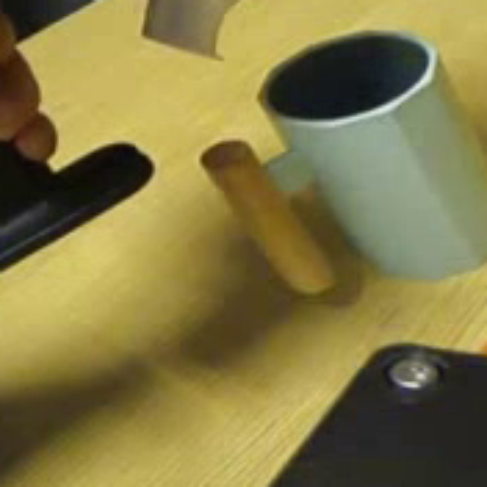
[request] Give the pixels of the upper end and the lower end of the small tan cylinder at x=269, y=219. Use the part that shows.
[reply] x=220, y=143 and x=323, y=292
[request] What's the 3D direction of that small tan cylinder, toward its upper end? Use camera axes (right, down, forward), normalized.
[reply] [-0.43, -0.73, -0.53]
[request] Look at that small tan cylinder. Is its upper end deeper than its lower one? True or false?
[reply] False
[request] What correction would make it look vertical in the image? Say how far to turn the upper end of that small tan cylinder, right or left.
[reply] Turn it right by 35°
